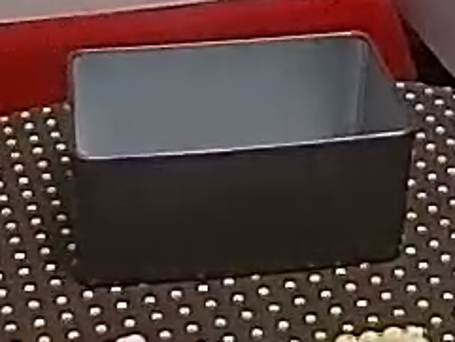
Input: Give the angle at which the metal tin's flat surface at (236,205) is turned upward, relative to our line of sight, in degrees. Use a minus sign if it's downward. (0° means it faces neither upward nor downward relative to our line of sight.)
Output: -36
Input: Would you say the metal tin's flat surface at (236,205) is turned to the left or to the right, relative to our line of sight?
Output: to the right
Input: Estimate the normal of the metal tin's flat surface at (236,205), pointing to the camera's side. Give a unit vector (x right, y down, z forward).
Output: (0.15, 0.55, -0.82)
